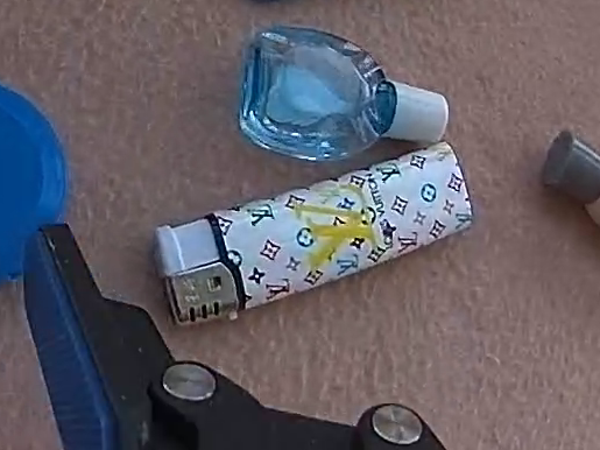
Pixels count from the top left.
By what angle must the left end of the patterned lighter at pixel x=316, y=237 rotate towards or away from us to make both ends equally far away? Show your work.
Ends: left x=162, y=284; right x=465, y=179
Axis, right to left (right, down, forward): [-0.90, 0.26, -0.34]
Result: Turn it away from us by 22°.
